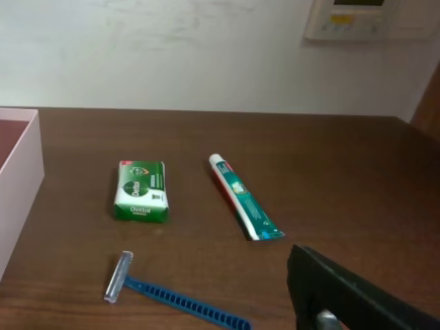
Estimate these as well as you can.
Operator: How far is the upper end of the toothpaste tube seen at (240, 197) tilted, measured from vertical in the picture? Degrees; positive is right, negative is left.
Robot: -34
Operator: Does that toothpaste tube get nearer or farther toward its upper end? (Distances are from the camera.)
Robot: Farther
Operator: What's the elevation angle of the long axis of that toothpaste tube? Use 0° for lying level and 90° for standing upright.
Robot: 5 degrees
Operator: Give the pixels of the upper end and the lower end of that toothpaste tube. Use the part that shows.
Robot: (212, 155) and (270, 242)
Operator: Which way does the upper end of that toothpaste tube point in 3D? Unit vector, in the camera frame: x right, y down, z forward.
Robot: x=-0.39, y=-0.61, z=0.69
